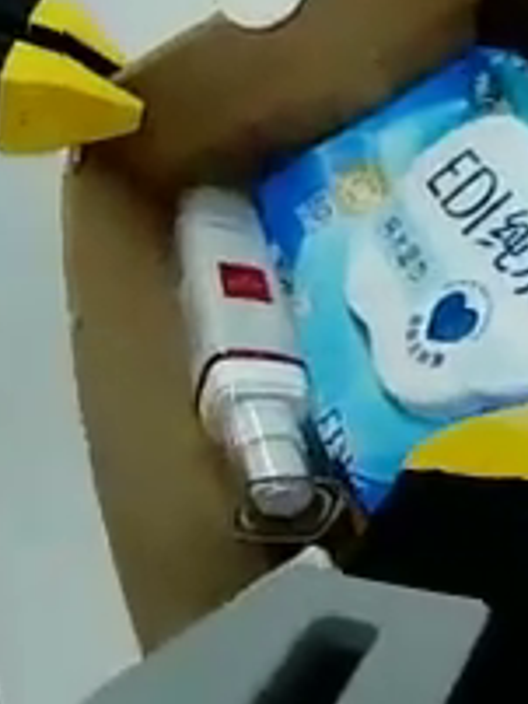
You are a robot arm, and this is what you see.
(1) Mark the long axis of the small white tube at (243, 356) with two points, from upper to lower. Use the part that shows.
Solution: (214, 188) and (286, 520)
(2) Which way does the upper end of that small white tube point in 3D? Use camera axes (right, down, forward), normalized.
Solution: (-0.17, -0.84, 0.51)
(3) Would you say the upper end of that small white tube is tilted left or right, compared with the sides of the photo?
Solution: left
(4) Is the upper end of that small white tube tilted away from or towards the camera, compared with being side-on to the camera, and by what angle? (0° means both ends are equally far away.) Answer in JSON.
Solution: {"direction": "away", "degrees": 32}
